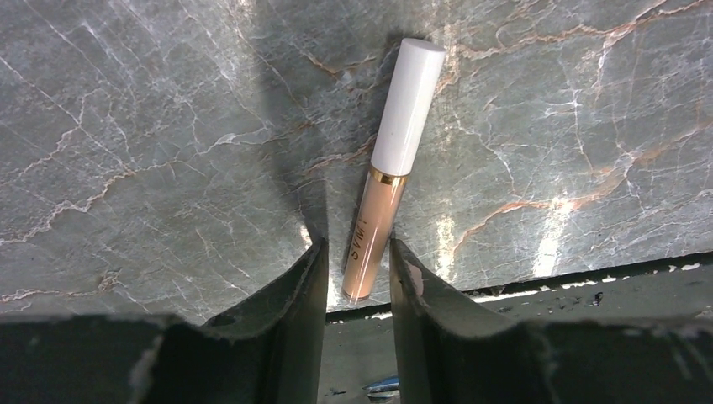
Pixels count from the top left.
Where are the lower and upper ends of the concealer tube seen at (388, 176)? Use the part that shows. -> (351, 302) and (427, 41)
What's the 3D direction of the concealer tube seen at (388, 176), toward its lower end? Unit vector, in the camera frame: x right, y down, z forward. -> [-0.19, 0.79, 0.59]
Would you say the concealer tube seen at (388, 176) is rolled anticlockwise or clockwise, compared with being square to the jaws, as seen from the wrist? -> clockwise
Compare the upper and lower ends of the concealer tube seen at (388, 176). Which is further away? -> the lower end
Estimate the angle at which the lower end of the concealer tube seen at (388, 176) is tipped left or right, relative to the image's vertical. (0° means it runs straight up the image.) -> 16° left
